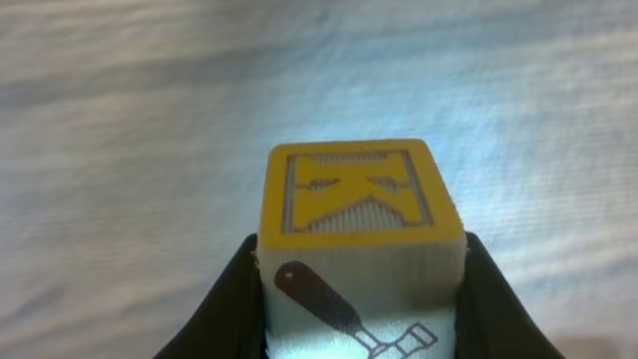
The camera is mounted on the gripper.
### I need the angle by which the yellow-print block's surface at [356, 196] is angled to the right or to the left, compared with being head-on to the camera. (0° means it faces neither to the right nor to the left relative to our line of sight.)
0 deg

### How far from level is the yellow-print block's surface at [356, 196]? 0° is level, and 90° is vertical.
88 deg

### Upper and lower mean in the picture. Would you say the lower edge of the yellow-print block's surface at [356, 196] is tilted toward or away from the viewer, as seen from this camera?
toward

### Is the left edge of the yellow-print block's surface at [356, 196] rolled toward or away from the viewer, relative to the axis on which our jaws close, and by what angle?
away by 1 deg

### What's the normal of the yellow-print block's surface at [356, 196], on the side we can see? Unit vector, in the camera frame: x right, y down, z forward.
[-0.05, -0.78, -0.62]

